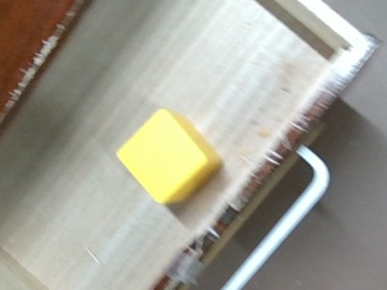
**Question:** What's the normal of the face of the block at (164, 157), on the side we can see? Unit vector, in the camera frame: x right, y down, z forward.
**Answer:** (-0.31, -0.05, -0.95)

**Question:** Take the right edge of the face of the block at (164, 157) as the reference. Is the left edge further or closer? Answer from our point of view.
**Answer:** Further.

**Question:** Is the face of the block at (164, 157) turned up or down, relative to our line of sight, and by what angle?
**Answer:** Up by 2°.

